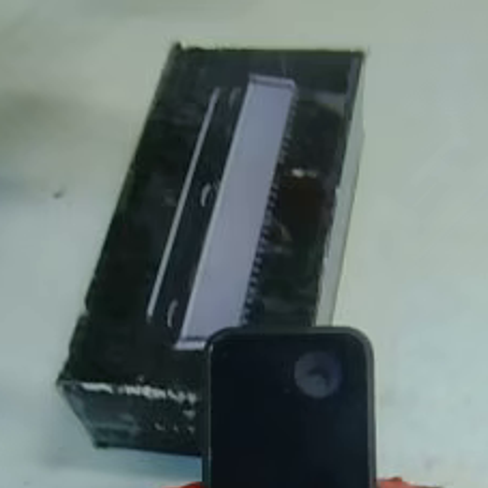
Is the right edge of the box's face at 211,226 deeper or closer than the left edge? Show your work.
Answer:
Normal (right, down, forward): x=-0.11, y=-0.73, z=-0.68
Result: closer
